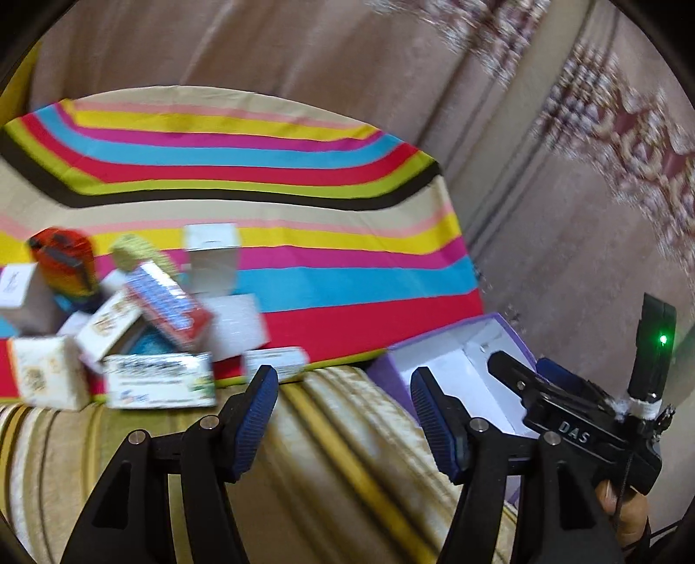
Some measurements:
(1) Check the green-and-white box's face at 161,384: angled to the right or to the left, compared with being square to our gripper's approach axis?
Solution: Right.
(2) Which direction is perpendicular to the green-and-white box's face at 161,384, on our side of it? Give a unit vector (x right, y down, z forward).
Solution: (0.41, -0.38, -0.83)
